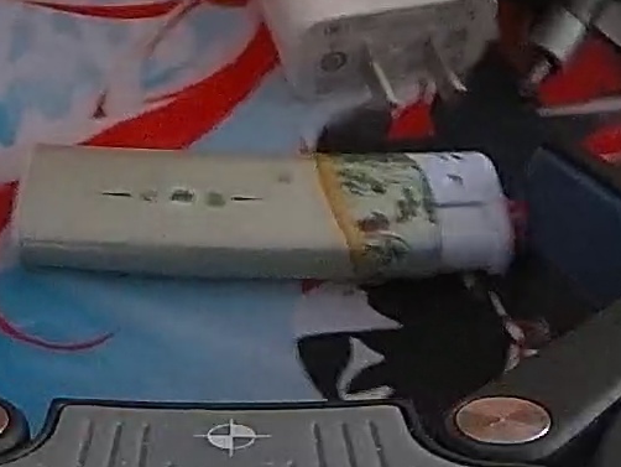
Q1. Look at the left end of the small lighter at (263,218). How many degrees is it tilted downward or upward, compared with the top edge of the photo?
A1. 0 degrees

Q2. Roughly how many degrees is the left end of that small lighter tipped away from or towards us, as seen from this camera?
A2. 2 degrees towards

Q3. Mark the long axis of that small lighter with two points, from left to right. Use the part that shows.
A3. (13,212) and (513,209)

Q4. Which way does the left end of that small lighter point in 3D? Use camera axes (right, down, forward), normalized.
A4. x=-1.00, y=0.01, z=-0.09

